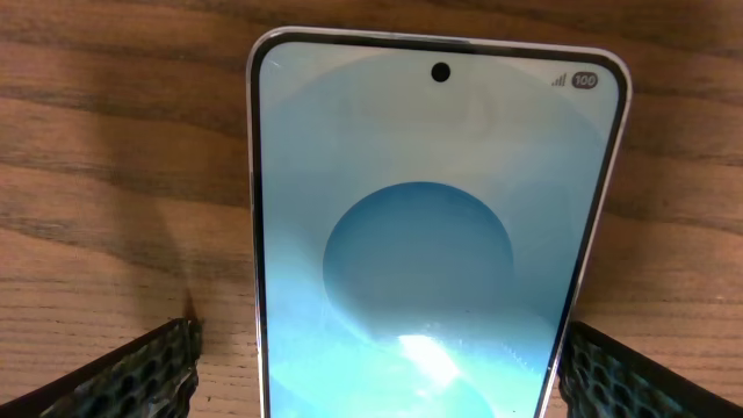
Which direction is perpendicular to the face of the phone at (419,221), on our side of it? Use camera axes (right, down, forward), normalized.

x=0.00, y=0.30, z=-0.95

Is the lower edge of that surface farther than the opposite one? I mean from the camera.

yes

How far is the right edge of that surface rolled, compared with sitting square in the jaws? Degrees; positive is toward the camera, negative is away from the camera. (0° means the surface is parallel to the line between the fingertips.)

-1

